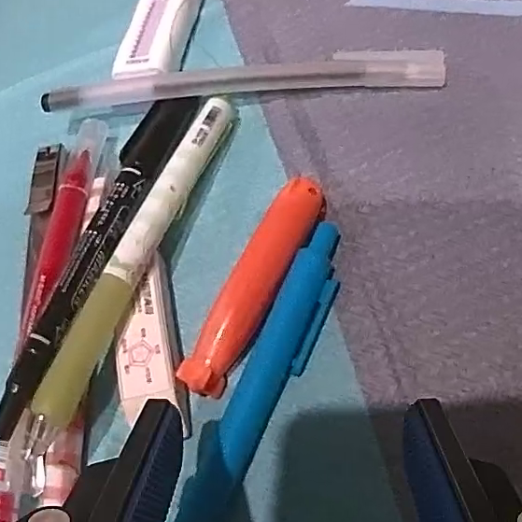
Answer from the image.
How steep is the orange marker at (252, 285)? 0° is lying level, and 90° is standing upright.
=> 3°
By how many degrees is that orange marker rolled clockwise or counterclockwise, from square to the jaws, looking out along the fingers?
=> clockwise by 31°
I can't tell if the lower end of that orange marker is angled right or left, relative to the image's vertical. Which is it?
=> left
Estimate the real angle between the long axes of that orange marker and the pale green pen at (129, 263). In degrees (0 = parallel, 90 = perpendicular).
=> 12°
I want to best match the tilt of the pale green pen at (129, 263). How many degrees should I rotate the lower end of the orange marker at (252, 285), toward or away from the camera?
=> turn it toward the camera by 11°
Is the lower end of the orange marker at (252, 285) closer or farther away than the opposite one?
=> closer
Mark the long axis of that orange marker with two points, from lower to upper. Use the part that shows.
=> (194, 391) and (310, 179)
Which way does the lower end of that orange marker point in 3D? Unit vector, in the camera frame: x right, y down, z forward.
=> (-0.46, 0.84, -0.28)
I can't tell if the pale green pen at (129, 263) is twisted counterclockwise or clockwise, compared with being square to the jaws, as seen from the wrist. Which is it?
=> clockwise
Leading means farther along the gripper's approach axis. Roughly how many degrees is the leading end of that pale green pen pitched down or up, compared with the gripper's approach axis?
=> up by 45°
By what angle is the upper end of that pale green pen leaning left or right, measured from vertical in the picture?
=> right by 29°
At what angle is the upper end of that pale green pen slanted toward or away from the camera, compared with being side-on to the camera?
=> away by 24°
